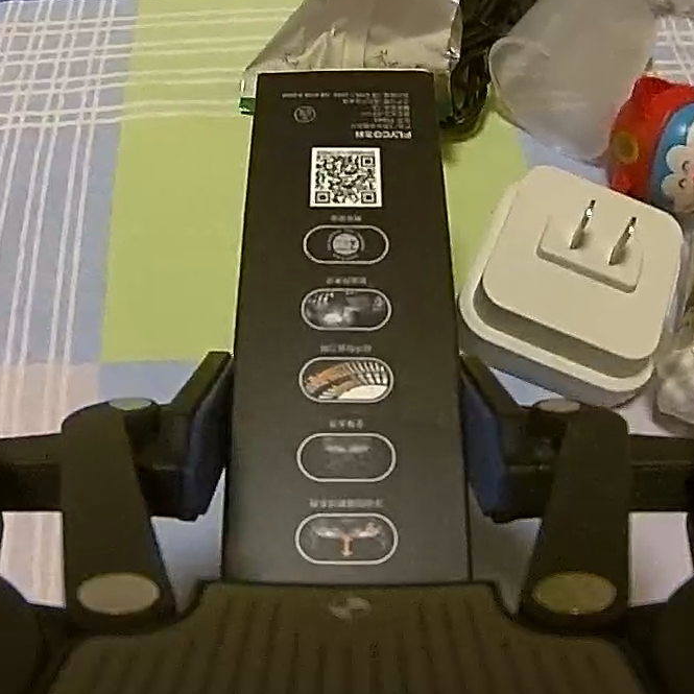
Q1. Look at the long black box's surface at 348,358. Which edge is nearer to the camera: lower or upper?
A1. The lower edge

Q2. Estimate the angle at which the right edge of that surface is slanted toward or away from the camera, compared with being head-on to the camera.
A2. 0°

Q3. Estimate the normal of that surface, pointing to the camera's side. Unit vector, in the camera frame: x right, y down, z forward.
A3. x=0.00, y=-0.41, z=-0.91

